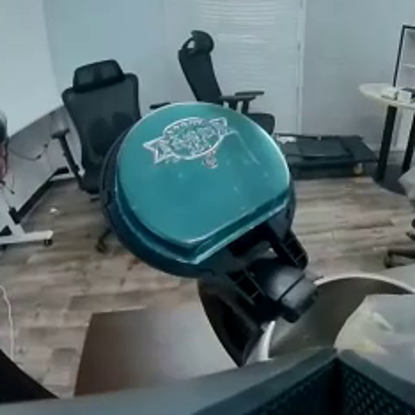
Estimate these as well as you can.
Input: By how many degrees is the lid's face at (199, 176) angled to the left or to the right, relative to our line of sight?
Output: To the right by 5 deg.
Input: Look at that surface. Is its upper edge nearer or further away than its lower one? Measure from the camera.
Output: Further away.
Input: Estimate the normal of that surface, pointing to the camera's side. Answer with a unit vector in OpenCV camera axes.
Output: [0.09, -0.40, -0.91]
